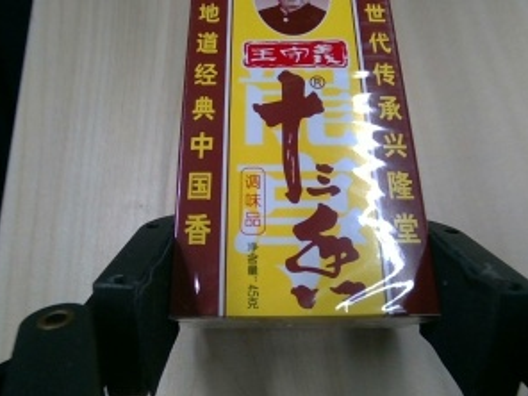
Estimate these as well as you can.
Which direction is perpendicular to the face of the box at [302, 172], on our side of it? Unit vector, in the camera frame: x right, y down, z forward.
x=0.00, y=-0.36, z=-0.93

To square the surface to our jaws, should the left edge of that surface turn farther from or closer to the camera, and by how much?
turn it 1 degree closer to the camera

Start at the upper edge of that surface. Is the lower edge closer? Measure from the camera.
yes

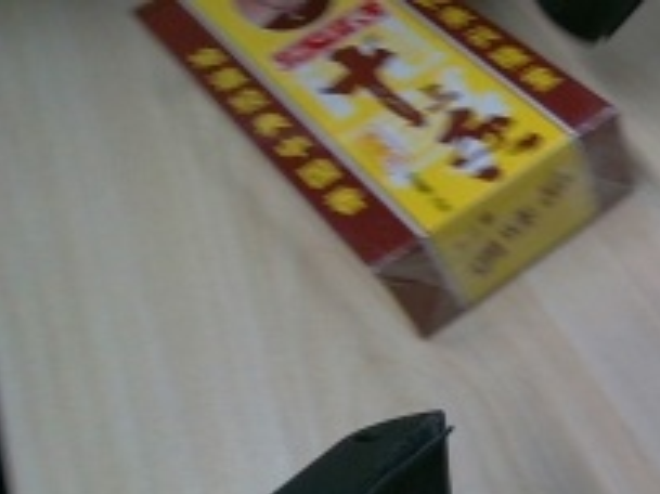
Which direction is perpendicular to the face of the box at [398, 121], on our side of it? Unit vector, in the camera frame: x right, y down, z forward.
x=-0.44, y=-0.61, z=-0.66

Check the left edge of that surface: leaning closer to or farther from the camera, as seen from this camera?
farther

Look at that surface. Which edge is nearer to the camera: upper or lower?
lower

